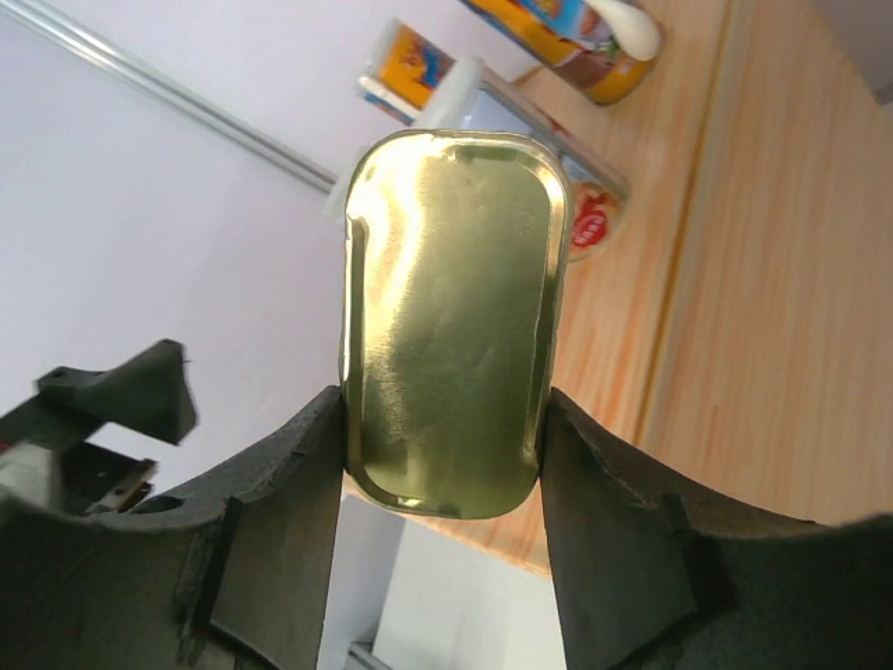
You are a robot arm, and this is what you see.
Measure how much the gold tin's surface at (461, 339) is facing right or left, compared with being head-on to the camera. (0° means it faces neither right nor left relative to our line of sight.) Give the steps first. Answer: Normal (right, down, forward): [-0.07, 0.29, -0.95]
Result: Left by 3 deg.
